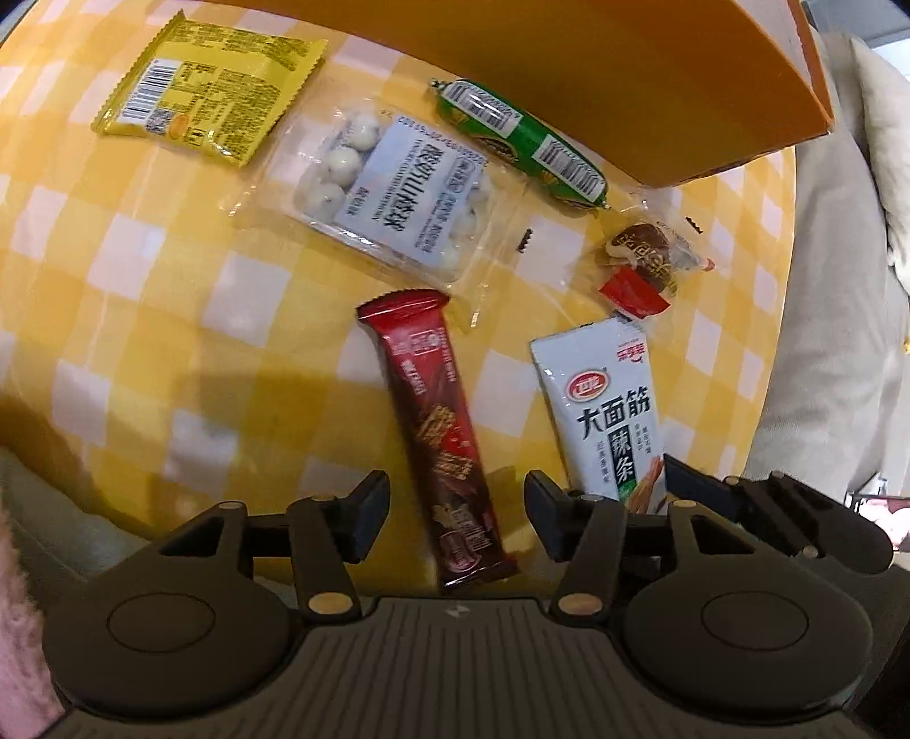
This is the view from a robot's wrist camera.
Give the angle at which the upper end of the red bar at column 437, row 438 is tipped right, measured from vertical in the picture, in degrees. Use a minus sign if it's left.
-14
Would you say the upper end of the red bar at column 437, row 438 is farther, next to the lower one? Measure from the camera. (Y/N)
N
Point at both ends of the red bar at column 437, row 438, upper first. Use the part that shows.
column 401, row 289 and column 475, row 586
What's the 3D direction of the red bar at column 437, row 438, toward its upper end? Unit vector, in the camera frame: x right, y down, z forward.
[-0.22, -0.97, -0.11]
